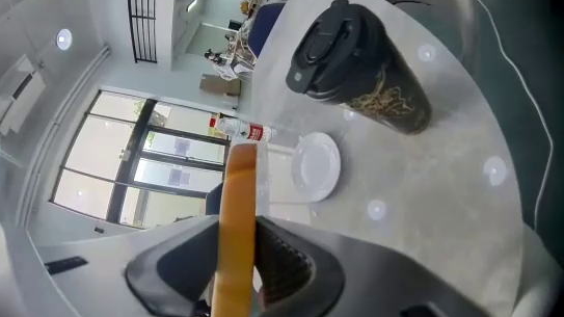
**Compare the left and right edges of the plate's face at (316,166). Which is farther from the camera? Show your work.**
Normal (right, down, forward): [-0.84, -0.14, -0.53]
Result: Left

